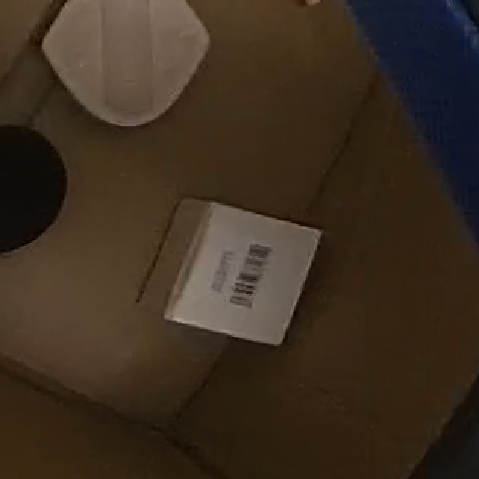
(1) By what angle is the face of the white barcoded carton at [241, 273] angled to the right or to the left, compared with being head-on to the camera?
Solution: to the right by 19 degrees
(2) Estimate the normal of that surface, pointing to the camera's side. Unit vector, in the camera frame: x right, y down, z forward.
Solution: x=0.32, y=0.04, z=-0.95
